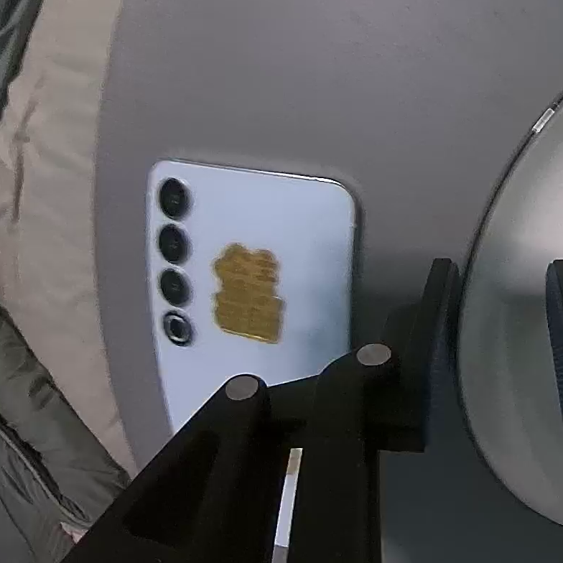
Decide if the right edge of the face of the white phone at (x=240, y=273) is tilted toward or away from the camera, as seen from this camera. Toward.
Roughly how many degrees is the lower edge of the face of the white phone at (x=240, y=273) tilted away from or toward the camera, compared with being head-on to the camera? Away by 14 deg.
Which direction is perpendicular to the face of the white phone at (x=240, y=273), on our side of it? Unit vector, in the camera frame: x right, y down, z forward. x=-0.32, y=0.24, z=-0.91
